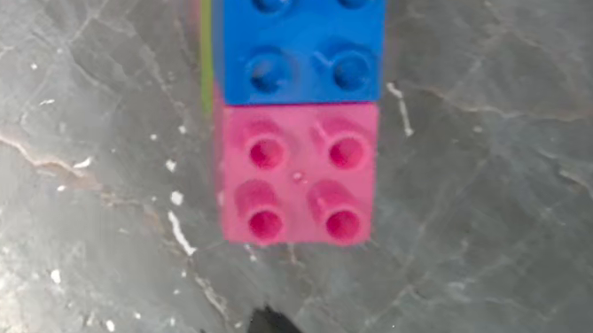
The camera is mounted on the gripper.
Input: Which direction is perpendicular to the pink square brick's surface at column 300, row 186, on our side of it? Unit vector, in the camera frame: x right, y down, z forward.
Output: x=0.23, y=0.42, z=-0.88
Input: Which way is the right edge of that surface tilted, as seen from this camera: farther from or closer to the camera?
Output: Farther
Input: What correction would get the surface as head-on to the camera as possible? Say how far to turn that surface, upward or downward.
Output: Turn it up by 27°
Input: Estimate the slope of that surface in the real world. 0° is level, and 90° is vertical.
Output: 13°
